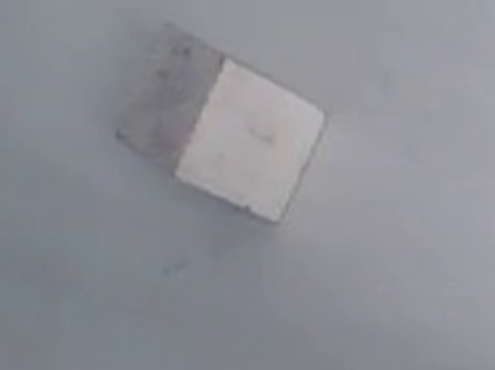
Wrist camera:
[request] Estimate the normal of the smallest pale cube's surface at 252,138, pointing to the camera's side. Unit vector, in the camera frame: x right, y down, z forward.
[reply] [0.47, 0.31, -0.83]
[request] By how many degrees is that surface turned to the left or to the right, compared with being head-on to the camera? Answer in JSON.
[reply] {"direction": "right", "degrees": 30}
